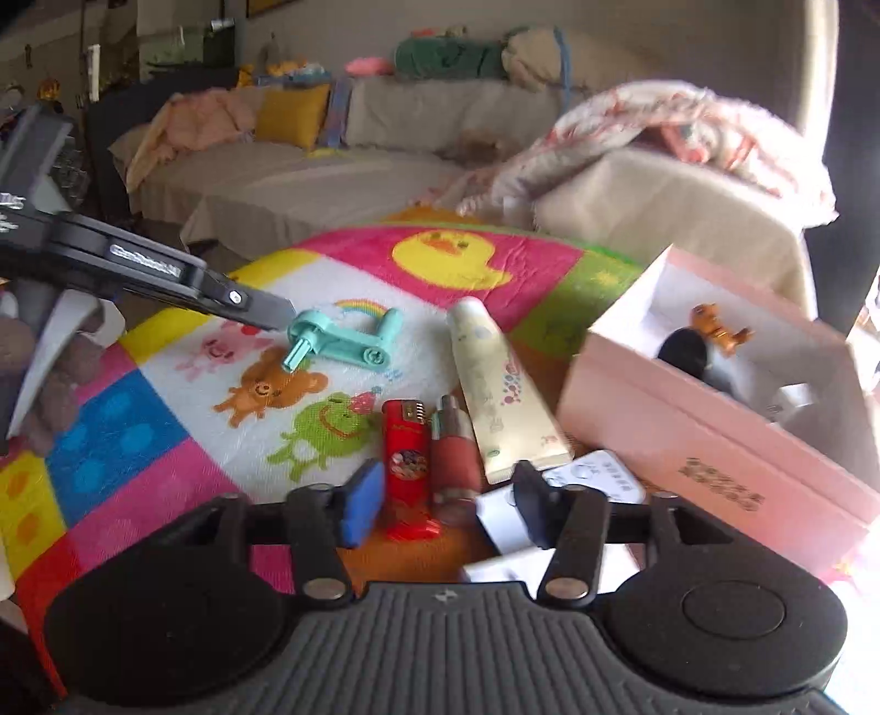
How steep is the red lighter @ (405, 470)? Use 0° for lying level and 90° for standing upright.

7°

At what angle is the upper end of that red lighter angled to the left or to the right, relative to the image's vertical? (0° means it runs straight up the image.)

2° left

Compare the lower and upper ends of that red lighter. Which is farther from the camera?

upper

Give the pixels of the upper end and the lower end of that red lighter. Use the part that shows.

(403, 399) and (408, 540)

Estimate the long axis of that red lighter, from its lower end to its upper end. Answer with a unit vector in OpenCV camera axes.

(-0.07, -0.71, 0.70)

